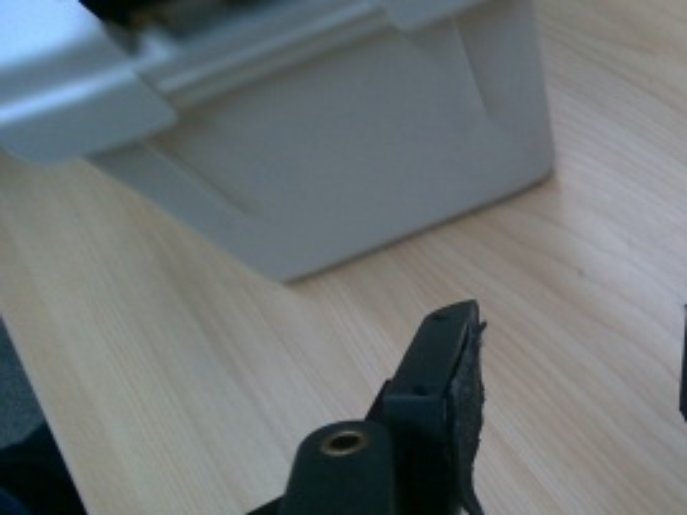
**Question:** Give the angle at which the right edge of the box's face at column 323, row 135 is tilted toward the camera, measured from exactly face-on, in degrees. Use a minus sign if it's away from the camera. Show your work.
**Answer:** Normal (right, down, forward): x=0.18, y=0.83, z=-0.52
Result: -12

